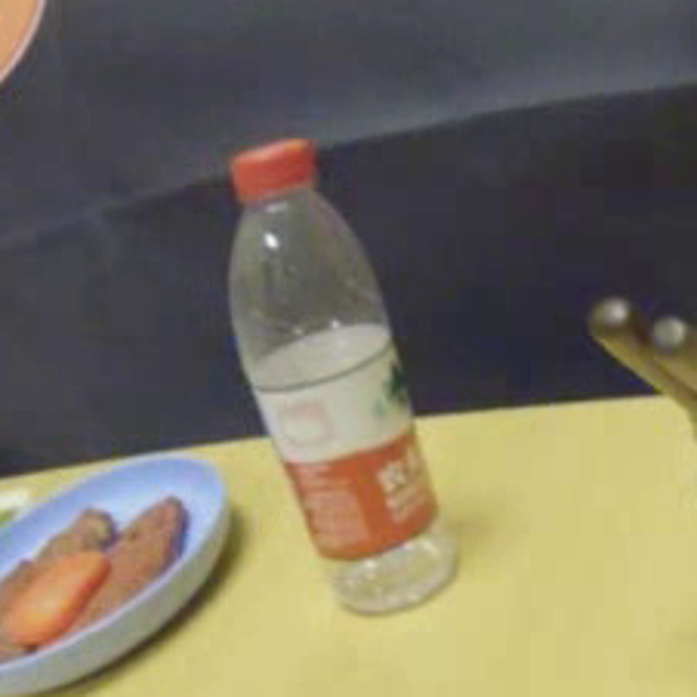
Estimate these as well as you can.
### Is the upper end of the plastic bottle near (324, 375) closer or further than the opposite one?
closer

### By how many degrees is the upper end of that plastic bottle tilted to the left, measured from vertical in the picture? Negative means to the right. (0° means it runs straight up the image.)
17

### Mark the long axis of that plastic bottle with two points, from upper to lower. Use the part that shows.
(265, 145) and (409, 604)

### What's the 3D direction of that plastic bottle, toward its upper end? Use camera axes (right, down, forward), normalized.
[-0.28, -0.93, -0.24]

